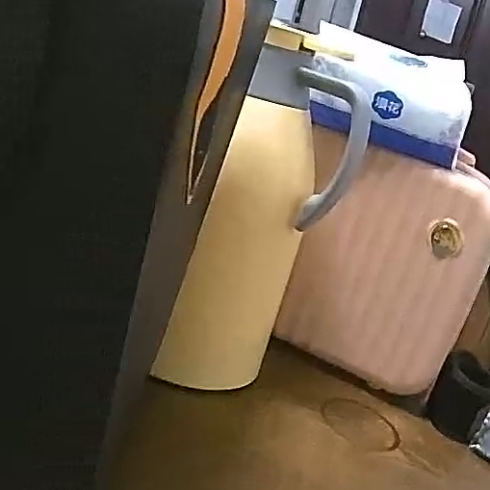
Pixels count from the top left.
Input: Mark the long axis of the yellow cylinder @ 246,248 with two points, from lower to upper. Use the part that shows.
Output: 204,394 and 284,103
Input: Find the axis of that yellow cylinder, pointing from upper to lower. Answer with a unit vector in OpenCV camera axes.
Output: [-0.26, 0.92, 0.29]
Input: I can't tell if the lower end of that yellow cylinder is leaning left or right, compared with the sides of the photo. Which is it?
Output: left
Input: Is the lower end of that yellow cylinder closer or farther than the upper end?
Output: farther
